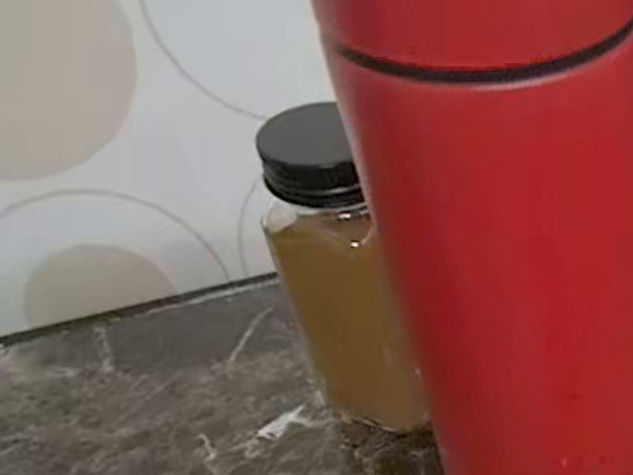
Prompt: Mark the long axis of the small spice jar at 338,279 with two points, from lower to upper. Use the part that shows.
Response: 383,438 and 289,107

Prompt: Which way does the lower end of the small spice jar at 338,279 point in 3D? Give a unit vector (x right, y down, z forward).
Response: [0.20, 0.87, 0.45]

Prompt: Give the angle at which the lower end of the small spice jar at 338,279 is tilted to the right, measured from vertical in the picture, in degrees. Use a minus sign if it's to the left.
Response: 16

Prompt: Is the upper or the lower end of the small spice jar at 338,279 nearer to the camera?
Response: Upper.

